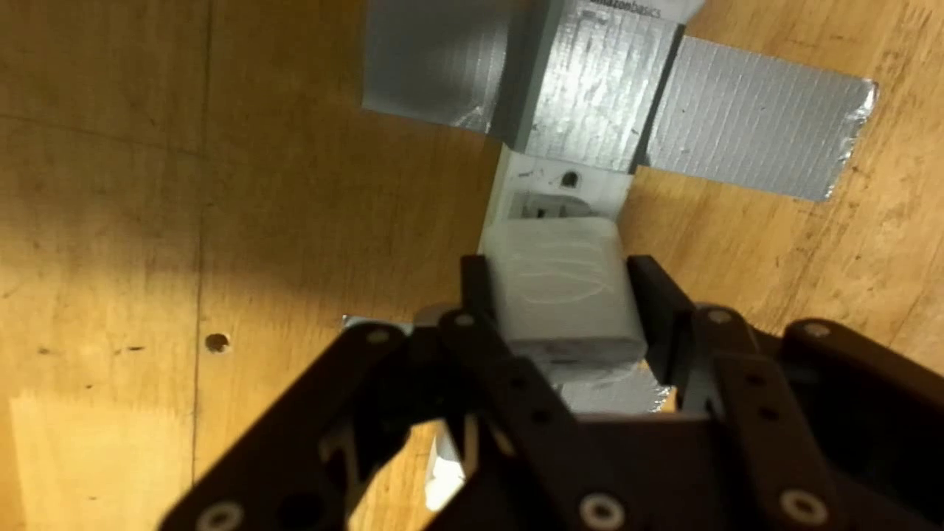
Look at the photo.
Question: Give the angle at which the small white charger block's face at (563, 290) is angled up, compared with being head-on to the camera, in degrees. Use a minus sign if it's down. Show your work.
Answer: Normal (right, down, forward): x=-0.03, y=-0.63, z=-0.78
Result: 37

